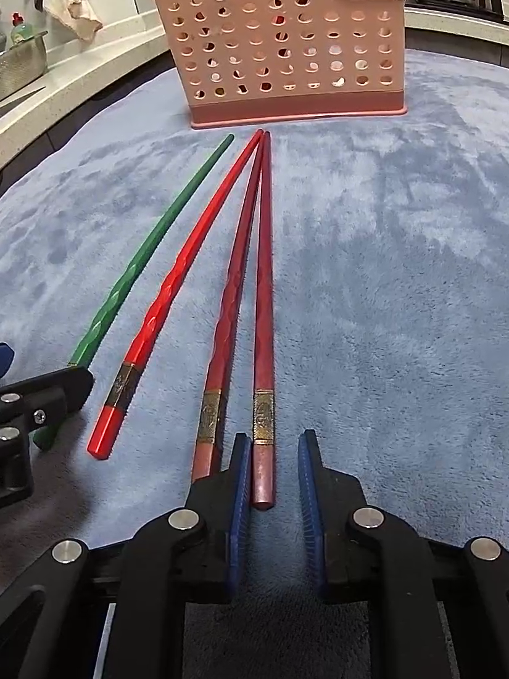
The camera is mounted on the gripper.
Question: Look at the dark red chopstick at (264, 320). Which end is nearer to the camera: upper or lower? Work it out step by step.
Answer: Ends: upper (267, 132); lower (264, 509)
Axis, lower to upper (right, down, forward): x=0.02, y=-0.80, z=0.59
Result: lower

